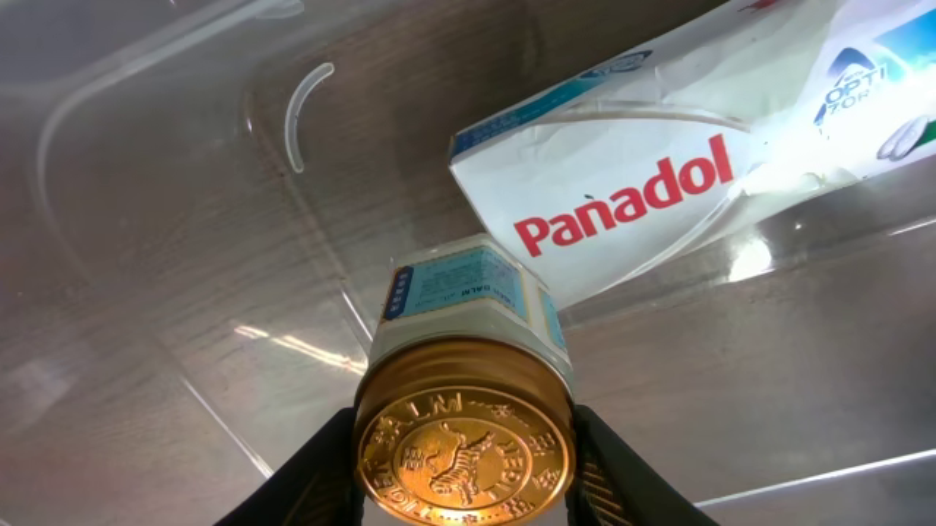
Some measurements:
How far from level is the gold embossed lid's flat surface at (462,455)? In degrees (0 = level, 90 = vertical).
10°
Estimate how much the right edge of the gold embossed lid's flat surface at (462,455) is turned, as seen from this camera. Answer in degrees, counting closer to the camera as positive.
5
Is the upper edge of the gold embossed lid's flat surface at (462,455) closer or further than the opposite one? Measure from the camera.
closer
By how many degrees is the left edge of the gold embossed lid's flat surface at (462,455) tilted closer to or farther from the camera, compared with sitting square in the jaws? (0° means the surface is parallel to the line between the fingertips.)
3° farther
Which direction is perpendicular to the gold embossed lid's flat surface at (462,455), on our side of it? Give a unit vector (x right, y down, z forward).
[-0.06, 0.34, -0.94]
